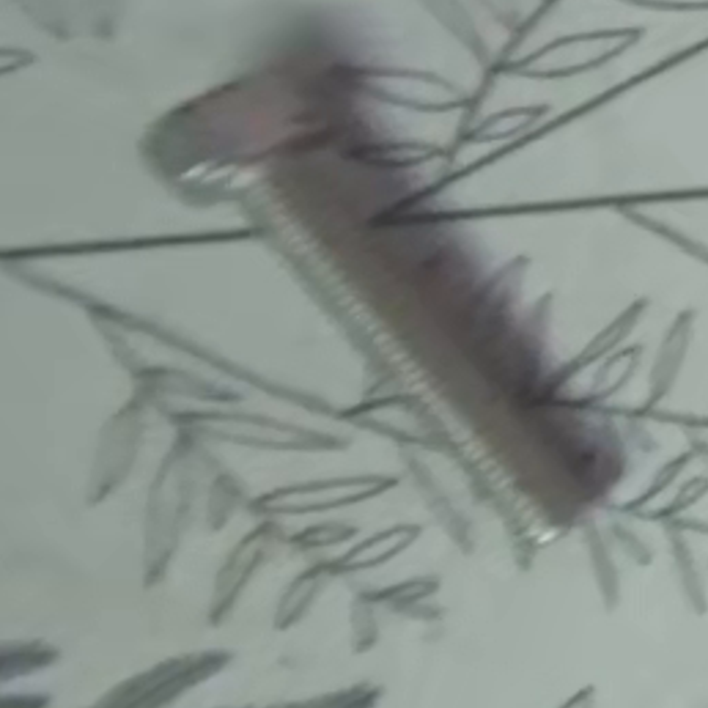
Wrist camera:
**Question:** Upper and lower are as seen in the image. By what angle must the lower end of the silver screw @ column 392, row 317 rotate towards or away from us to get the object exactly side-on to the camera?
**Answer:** turn it away from us by 14 degrees

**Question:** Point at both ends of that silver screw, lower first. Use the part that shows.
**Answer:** column 578, row 521 and column 194, row 98

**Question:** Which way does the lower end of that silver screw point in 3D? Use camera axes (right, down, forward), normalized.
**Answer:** (0.58, 0.78, -0.23)

